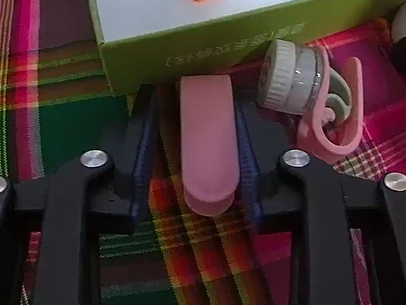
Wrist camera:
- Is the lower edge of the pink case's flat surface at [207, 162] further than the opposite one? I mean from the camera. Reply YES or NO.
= NO
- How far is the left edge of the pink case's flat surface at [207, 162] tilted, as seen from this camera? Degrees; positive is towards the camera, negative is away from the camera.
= 2
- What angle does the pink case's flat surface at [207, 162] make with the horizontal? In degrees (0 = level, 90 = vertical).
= 7°
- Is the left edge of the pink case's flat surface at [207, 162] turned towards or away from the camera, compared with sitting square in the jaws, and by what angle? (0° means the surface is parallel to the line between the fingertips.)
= away by 2°
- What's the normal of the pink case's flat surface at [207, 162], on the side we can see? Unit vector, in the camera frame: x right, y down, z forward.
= [0.01, -0.19, -0.98]
